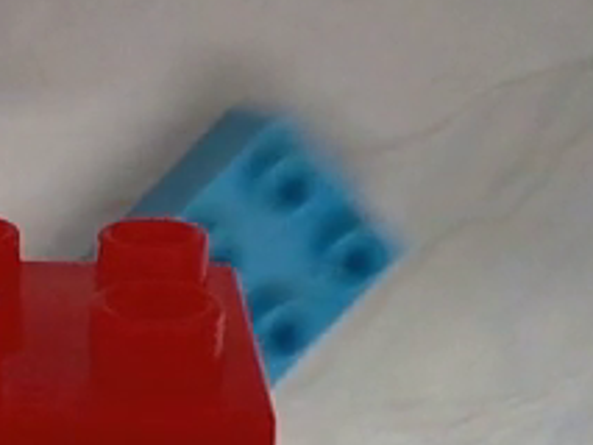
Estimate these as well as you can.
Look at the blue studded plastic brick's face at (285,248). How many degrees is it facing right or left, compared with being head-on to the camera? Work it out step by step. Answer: Normal (right, down, forward): [0.40, 0.13, -0.91]
Result: 23° right
